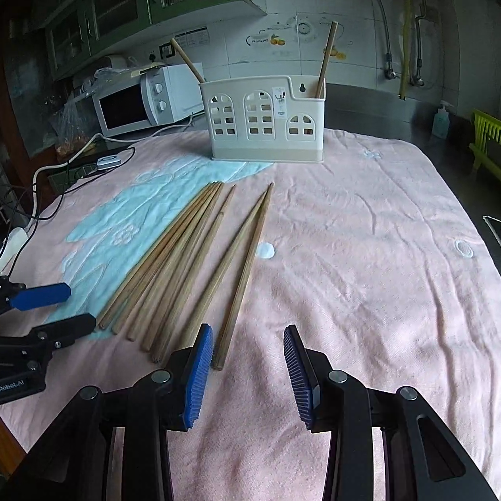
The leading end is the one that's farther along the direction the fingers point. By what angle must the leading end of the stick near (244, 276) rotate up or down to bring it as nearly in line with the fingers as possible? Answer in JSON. {"turn": "down", "degrees": 34}
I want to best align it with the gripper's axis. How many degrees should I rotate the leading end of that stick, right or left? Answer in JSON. {"turn": "left", "degrees": 15}
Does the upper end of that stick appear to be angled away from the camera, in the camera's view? yes
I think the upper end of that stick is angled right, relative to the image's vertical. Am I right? yes
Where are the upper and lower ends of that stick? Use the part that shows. (272, 182) and (216, 369)
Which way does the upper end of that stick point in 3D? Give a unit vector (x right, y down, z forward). (0.21, -0.68, 0.70)
